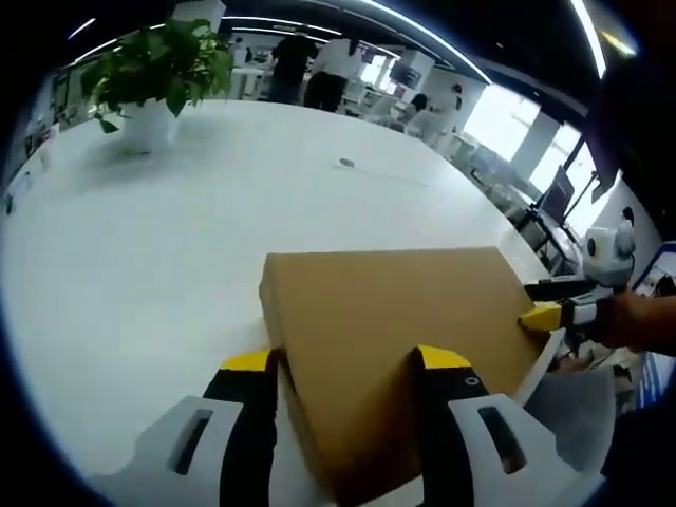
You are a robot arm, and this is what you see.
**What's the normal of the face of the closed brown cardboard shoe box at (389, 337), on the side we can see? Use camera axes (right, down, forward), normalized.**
(0.31, -0.61, -0.73)

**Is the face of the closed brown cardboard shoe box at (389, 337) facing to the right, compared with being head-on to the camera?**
yes

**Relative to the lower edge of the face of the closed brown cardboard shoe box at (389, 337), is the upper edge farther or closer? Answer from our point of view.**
farther

